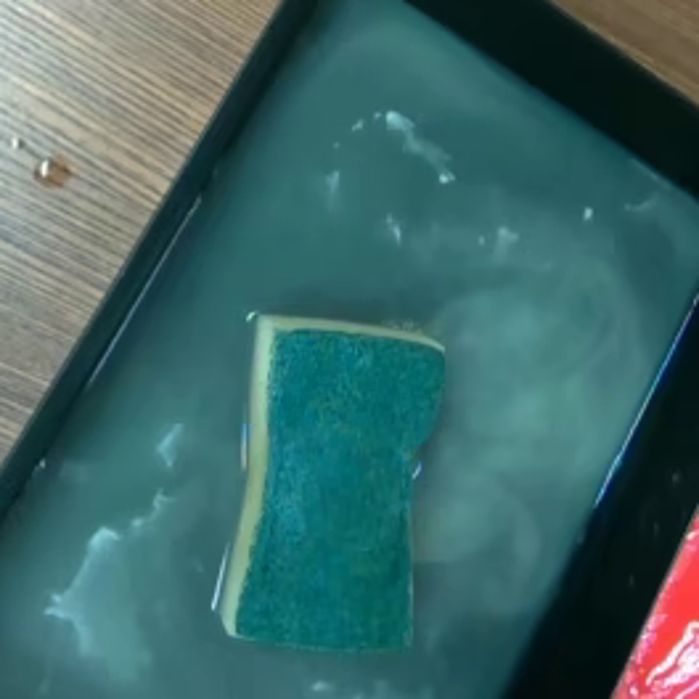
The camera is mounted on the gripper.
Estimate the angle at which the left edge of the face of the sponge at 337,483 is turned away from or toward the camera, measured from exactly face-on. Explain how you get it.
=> Normal (right, down, forward): [0.18, 0.08, -0.98]
Result: Toward by 10 degrees.
